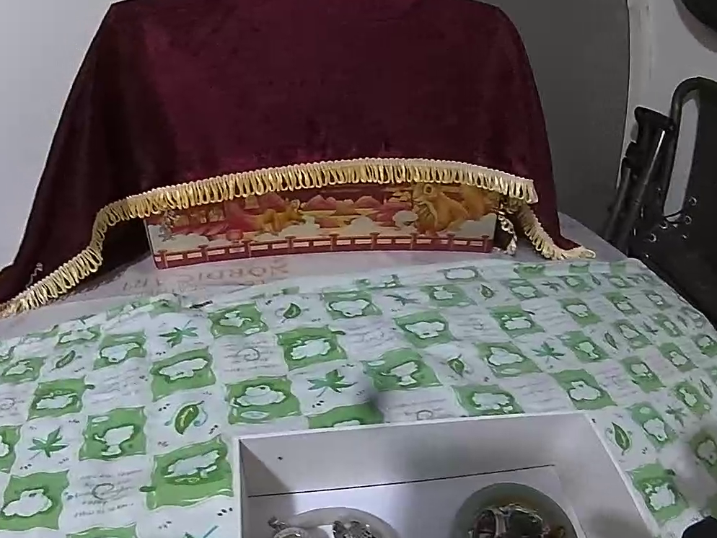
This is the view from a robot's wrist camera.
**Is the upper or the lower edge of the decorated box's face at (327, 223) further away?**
Lower

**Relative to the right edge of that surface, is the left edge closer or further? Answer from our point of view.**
Closer

